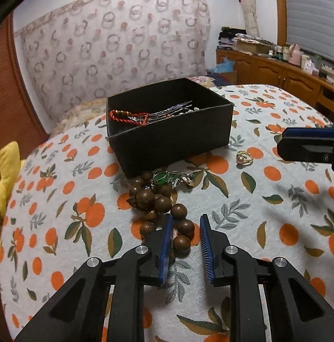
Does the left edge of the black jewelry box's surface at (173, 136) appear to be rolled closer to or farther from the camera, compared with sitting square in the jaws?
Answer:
closer
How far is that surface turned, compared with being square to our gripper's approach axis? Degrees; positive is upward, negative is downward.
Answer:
-34
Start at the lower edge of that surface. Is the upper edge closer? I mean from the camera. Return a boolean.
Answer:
true
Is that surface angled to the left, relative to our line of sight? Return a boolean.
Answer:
false
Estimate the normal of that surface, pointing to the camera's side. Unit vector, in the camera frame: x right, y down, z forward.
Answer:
(0.34, 0.67, -0.67)
